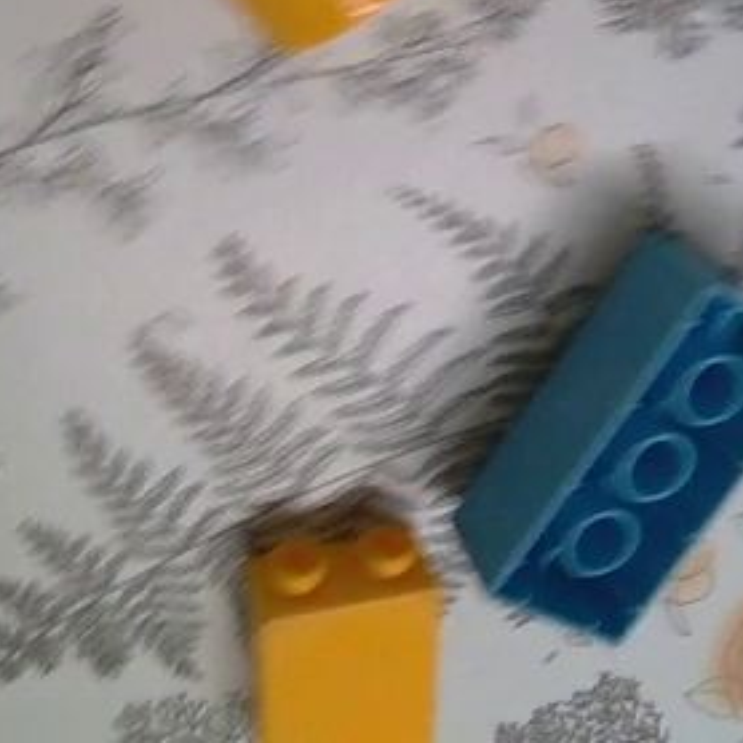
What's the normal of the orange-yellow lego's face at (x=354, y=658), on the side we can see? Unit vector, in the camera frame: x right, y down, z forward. [0.26, 0.52, -0.81]
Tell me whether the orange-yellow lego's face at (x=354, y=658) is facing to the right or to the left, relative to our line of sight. right
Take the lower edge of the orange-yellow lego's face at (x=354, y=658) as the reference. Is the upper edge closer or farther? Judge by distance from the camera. closer
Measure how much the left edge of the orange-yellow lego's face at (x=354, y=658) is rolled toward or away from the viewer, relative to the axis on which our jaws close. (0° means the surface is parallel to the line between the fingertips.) 15 degrees toward
